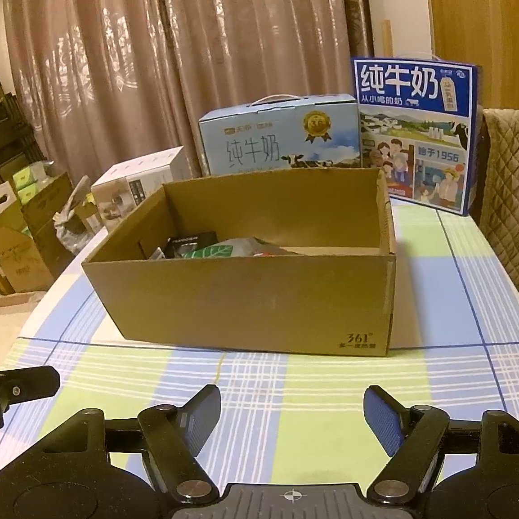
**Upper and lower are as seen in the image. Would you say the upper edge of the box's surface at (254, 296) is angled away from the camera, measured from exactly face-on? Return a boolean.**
False

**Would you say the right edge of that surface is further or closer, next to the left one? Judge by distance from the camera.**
Closer

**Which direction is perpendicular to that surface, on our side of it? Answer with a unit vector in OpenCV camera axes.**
(-0.24, 0.59, -0.77)

